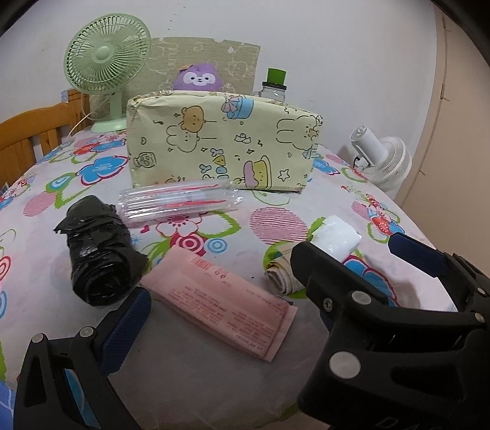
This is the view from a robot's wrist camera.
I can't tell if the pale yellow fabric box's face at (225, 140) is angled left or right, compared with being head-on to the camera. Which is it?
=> Right
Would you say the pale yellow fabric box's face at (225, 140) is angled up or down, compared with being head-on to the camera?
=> Down
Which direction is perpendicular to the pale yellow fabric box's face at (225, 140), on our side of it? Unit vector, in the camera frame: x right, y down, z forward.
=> [0.25, 0.62, -0.74]
